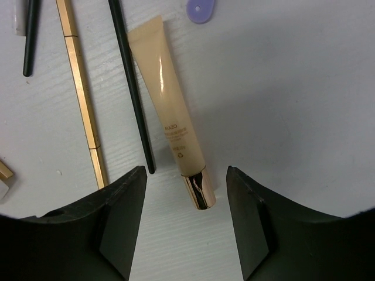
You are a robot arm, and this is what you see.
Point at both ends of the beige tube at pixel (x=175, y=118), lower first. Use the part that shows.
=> (x=208, y=207) and (x=140, y=22)
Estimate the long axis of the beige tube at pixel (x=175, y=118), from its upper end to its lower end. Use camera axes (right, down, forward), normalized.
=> x=0.33, y=0.92, z=0.23
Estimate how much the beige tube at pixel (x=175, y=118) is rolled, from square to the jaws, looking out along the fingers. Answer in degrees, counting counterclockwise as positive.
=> 23
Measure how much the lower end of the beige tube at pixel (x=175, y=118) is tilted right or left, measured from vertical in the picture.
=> Right by 20 degrees.
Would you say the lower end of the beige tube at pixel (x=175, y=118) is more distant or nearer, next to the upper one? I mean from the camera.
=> More distant.
